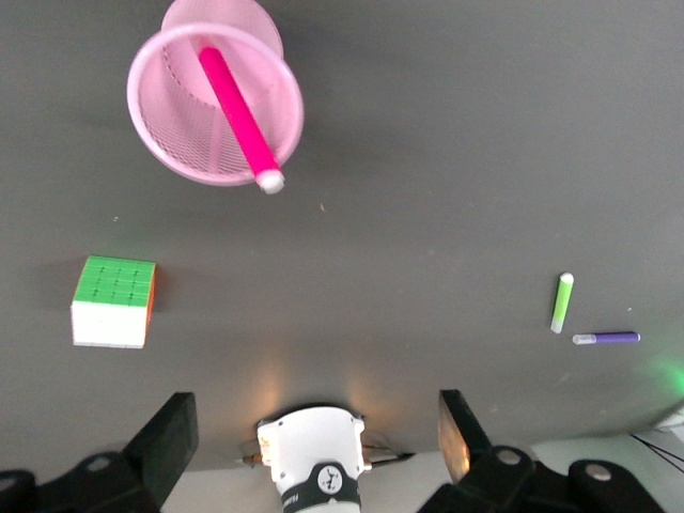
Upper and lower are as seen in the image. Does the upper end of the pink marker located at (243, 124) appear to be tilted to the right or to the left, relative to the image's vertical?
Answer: To the left
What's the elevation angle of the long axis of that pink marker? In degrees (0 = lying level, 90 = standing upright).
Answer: 54°
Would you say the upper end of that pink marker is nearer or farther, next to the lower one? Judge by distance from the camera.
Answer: Farther
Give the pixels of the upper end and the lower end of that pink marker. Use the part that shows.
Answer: (204, 47) and (277, 191)
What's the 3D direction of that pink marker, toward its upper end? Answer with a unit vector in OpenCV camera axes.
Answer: [-0.46, -0.87, 0.20]
